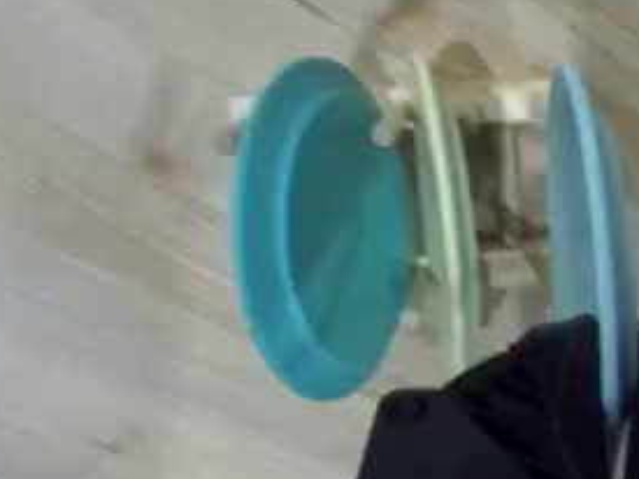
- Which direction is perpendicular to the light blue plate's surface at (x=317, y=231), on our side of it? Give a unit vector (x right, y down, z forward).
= x=0.83, y=-0.05, z=-0.55
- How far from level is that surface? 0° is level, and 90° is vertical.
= 69°
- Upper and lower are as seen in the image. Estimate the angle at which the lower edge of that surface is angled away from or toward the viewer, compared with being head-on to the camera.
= toward by 6°
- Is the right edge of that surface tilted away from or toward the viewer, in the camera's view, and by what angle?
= away by 57°
